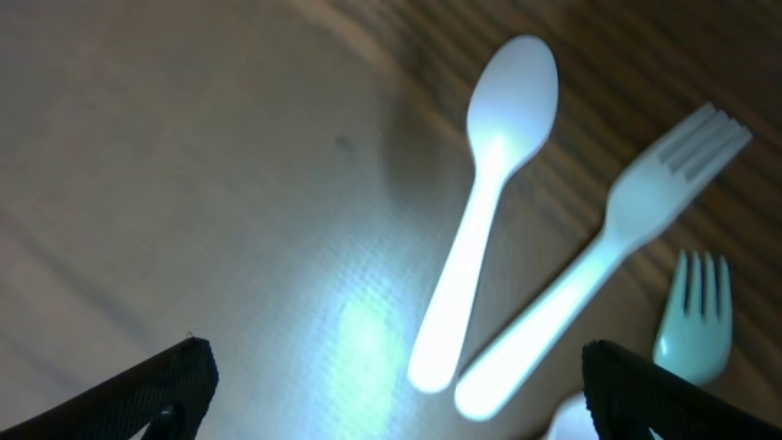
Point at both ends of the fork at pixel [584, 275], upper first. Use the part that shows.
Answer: [724, 110] and [463, 415]
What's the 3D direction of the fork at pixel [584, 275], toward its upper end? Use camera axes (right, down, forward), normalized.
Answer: x=0.54, y=-0.80, z=-0.25
